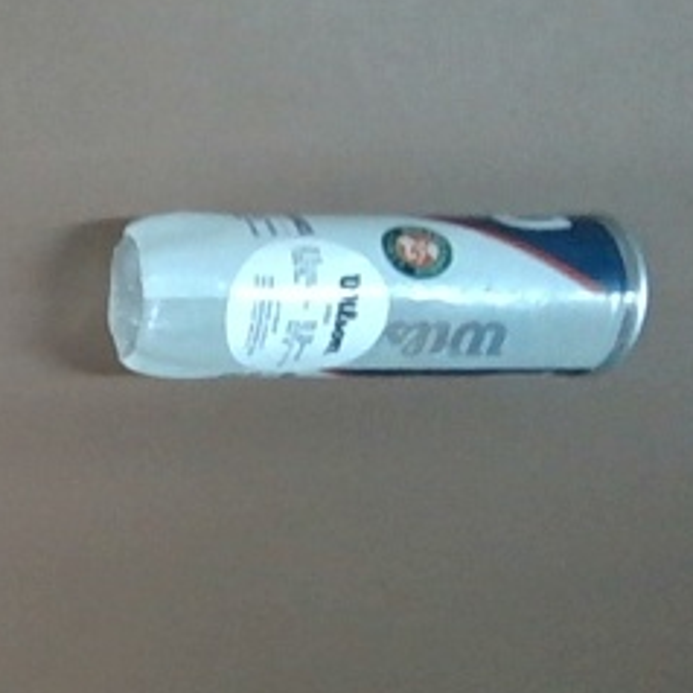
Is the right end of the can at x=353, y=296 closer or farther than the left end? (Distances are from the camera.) Farther.
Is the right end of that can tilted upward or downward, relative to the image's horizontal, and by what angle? 1 degree up.
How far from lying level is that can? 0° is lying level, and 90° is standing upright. 1 degree.
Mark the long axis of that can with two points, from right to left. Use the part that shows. x=645, y=293 and x=109, y=298
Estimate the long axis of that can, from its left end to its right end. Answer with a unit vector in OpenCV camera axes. x=0.91, y=0.00, z=0.41
